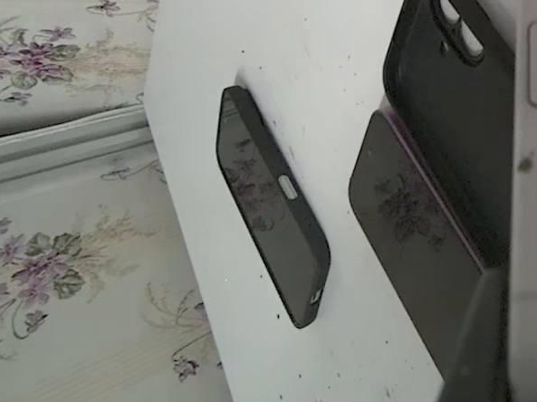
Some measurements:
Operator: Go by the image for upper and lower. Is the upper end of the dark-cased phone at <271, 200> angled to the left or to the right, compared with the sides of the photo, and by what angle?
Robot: 22 degrees to the left
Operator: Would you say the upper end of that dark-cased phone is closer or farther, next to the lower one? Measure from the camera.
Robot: Farther
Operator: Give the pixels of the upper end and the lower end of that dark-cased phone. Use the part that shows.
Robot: <225, 88> and <319, 317>
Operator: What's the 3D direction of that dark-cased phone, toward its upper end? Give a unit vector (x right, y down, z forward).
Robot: x=-0.40, y=-0.82, z=0.40
